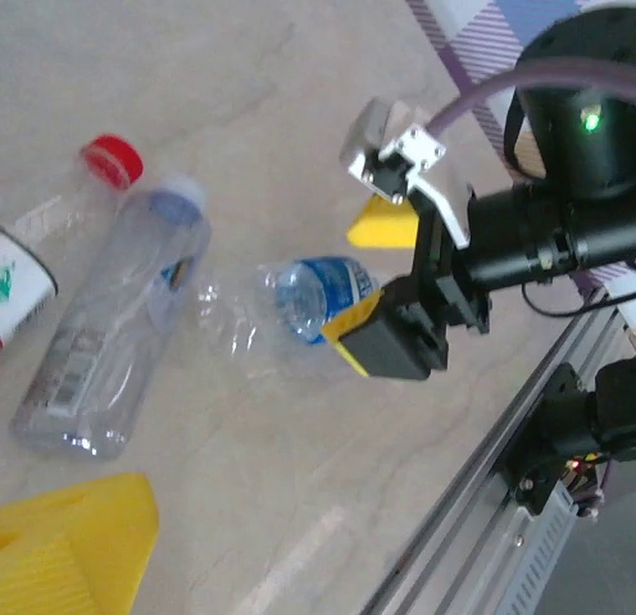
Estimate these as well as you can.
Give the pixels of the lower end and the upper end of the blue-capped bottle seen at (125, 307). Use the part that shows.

(60, 452) and (185, 177)

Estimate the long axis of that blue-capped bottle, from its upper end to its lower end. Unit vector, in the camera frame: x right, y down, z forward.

(-0.13, 0.79, -0.60)

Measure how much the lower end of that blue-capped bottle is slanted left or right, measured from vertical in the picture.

25 deg left.

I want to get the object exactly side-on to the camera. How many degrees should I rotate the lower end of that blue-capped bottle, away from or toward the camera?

Turn it 34 deg away from the camera.

